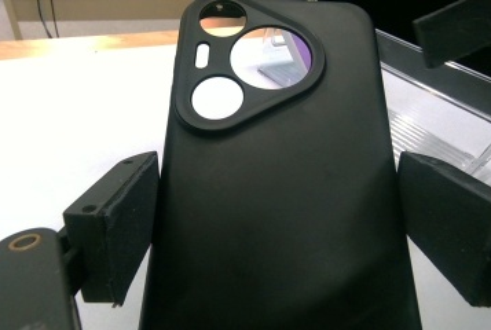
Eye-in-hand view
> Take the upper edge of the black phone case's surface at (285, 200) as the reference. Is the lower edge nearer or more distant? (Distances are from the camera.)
Nearer
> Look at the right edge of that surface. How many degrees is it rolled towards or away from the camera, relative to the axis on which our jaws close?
Towards the camera by 3 deg
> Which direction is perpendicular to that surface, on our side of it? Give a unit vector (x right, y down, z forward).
[-0.05, -0.31, -0.95]
